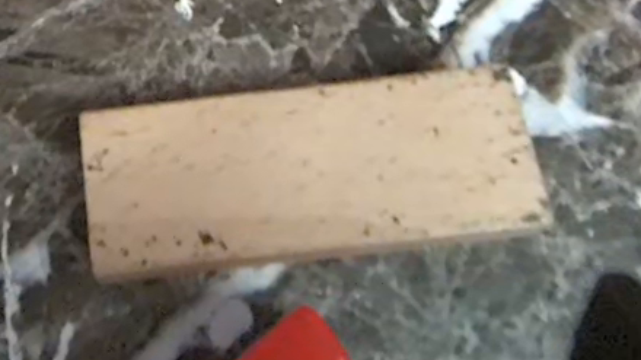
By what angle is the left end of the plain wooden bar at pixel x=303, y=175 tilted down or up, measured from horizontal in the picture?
down by 6 deg
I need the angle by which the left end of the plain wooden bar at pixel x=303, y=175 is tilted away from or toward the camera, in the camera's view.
toward by 8 deg
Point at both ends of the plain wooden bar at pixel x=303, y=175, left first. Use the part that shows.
x=85, y=200 and x=535, y=149
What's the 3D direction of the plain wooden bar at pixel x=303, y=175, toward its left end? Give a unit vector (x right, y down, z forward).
[-0.98, 0.14, -0.15]
